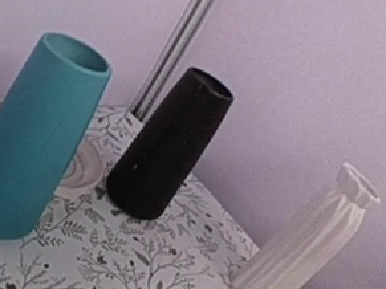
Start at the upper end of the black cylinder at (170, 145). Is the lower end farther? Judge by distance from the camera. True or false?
true
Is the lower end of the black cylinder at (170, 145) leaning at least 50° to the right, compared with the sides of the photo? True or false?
false
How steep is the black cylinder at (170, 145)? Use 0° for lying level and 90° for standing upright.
88°
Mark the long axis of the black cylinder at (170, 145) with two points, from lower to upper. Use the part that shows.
(123, 211) and (214, 77)
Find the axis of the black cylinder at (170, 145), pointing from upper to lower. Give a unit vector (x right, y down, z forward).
x=-0.56, y=0.77, z=0.32
